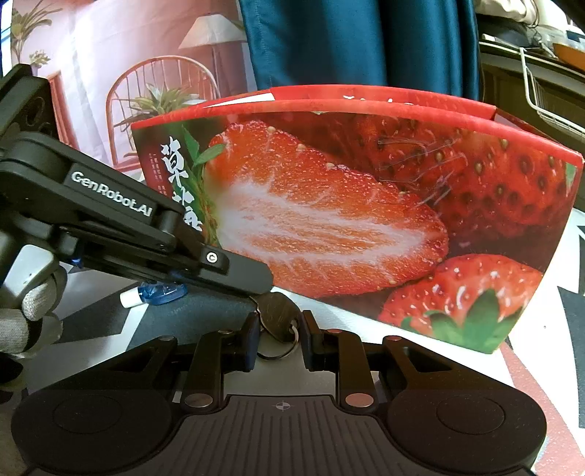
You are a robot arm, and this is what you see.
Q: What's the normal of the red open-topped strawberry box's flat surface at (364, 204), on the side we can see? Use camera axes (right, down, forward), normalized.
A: x=-0.50, y=0.51, z=-0.71
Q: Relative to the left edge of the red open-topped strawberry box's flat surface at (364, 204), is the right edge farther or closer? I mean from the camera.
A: closer
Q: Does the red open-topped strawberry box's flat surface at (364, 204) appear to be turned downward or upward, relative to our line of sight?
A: down
